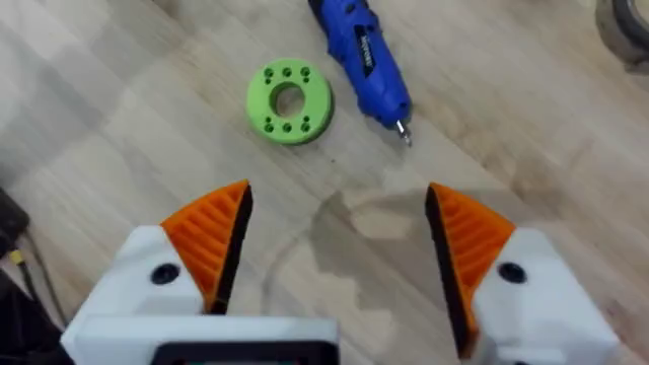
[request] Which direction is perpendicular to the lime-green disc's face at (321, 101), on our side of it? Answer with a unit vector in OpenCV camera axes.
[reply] [-0.15, -0.01, -0.99]
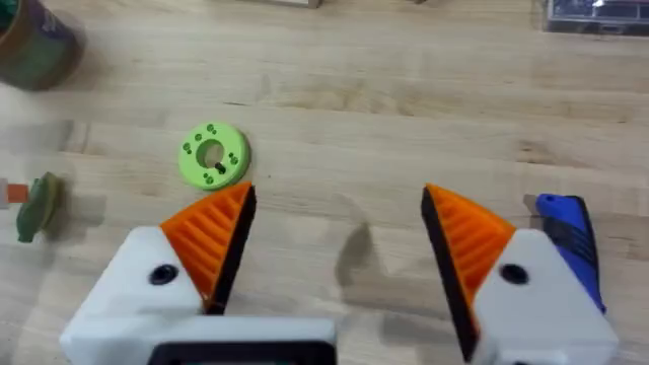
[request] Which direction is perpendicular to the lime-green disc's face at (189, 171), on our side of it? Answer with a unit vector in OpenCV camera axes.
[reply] [-0.18, -0.21, -0.96]
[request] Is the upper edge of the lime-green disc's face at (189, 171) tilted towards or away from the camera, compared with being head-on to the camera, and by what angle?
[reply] 16° away
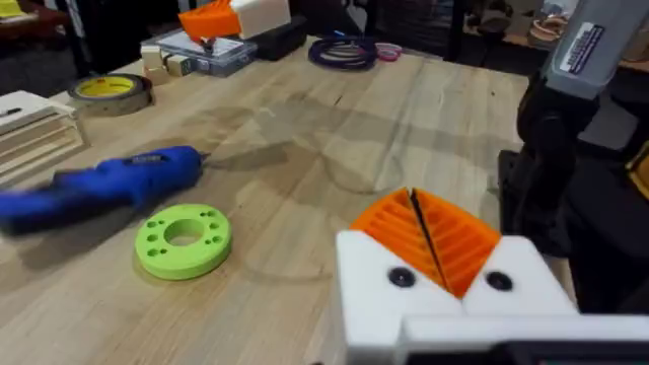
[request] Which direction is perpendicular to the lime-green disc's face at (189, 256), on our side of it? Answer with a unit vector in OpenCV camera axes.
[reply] [0.09, -0.79, -0.61]
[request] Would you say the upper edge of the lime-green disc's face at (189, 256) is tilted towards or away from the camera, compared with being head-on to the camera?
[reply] away
